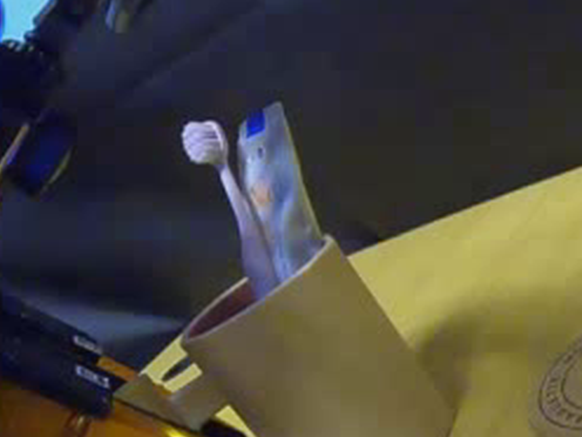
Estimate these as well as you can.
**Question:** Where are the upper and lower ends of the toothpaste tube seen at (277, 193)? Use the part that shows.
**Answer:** (252, 108) and (303, 277)

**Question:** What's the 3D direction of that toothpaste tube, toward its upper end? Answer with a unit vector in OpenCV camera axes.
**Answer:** x=-0.27, y=-0.93, z=0.25

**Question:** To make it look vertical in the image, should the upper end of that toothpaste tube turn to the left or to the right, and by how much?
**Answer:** turn it right by 17°

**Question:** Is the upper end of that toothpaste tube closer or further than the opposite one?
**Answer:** further

